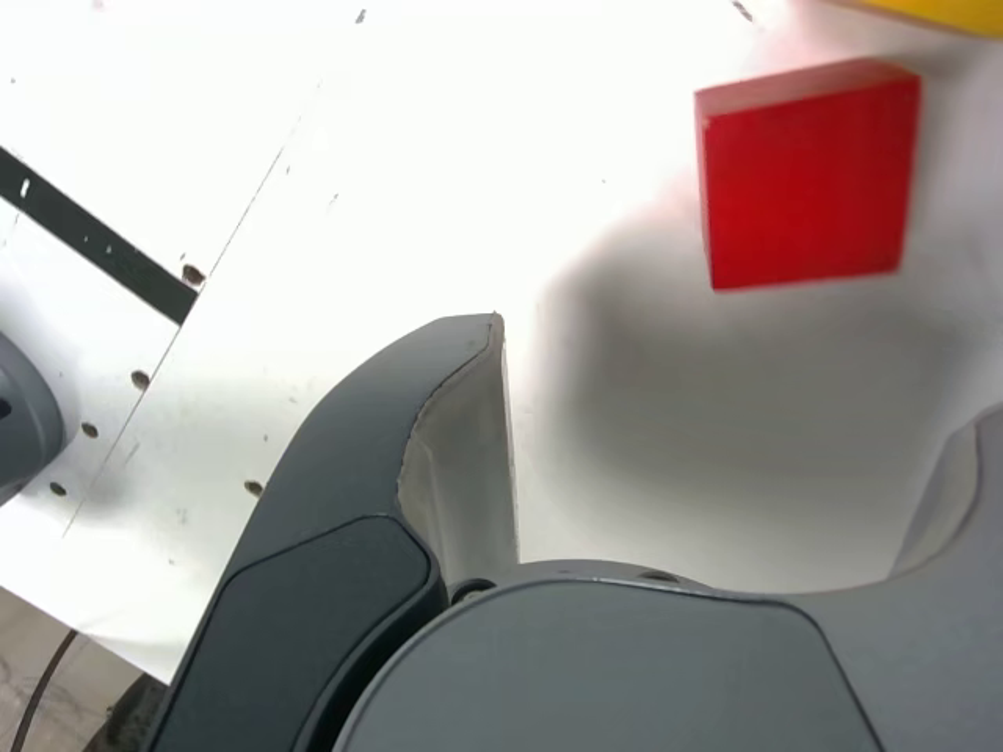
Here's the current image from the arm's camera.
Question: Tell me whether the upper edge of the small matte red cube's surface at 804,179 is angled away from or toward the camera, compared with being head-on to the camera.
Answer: Toward.

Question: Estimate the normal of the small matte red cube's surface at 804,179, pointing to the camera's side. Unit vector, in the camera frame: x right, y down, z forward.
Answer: [-0.19, 0.52, -0.83]

